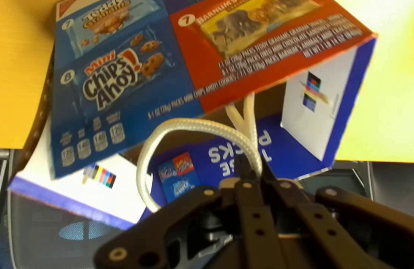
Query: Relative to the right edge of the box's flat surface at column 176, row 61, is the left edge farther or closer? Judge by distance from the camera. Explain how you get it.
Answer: Normal (right, down, forward): [-0.28, -0.43, -0.86]
Result: Farther
